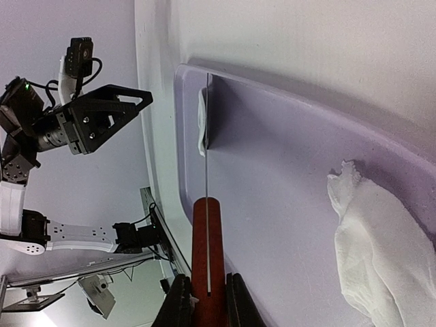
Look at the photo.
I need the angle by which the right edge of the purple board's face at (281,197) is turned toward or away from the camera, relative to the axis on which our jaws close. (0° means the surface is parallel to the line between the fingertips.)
64 degrees toward
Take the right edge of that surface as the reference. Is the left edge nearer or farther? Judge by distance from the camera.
Farther
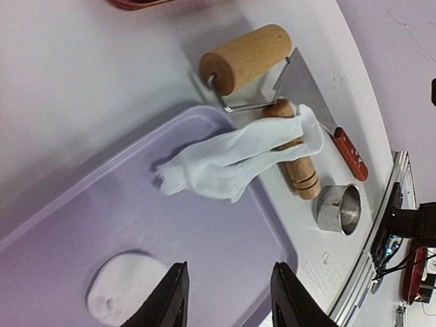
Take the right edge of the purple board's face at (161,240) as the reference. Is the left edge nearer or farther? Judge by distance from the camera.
Nearer
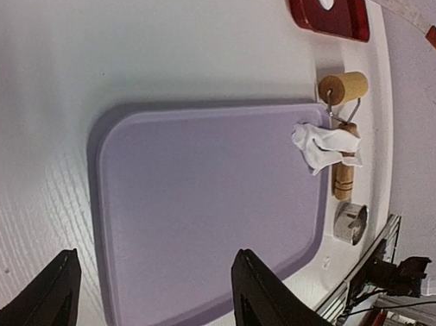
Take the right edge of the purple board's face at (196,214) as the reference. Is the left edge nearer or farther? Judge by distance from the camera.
Nearer
